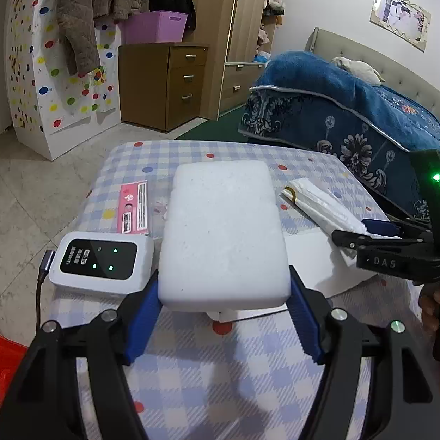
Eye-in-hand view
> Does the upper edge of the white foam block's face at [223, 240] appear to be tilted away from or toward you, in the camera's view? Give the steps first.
Normal (right, down, forward): x=-0.04, y=-0.59, z=-0.80
Result: away
